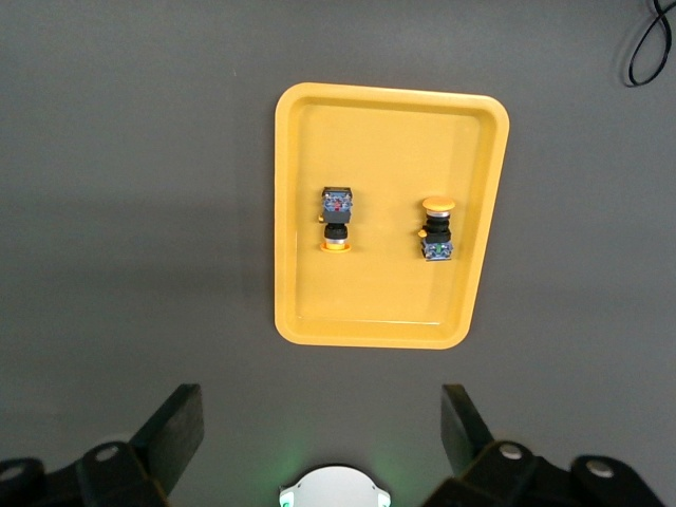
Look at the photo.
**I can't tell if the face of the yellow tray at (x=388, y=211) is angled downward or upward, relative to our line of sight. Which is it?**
Downward

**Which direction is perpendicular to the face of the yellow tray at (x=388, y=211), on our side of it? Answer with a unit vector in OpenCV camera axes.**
x=0.02, y=0.37, z=-0.93

